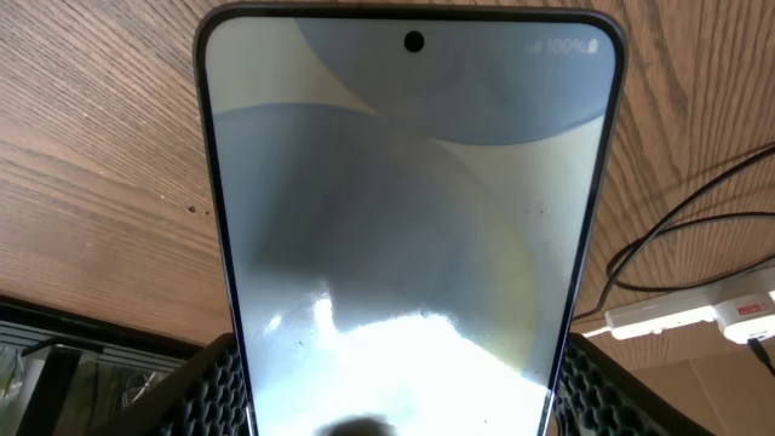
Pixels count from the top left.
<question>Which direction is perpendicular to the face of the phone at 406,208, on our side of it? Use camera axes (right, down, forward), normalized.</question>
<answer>(0.01, 0.39, -0.92)</answer>
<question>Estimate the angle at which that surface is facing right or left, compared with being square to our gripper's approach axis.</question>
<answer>right by 1°</answer>
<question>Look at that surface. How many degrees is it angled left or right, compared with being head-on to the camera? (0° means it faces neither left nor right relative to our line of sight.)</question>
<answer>right by 3°</answer>
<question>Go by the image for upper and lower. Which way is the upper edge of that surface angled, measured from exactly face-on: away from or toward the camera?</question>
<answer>toward</answer>
